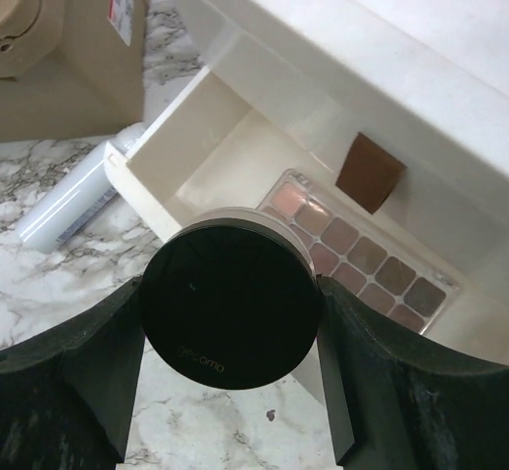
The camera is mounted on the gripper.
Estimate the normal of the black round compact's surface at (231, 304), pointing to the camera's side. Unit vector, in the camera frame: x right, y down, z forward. [-0.10, 0.22, -0.97]
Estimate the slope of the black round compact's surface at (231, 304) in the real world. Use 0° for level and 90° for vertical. 24°
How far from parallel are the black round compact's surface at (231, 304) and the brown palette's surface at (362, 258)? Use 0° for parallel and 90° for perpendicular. 24°
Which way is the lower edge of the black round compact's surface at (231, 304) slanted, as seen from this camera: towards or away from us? away from us
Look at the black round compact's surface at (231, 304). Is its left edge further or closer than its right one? further
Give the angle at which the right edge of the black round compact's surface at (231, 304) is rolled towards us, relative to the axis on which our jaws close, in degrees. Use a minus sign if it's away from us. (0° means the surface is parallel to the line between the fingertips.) 5
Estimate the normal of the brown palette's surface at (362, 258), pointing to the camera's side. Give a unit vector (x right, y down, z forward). [-0.22, -0.17, -0.96]
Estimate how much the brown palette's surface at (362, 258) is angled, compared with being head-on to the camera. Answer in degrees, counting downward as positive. -7
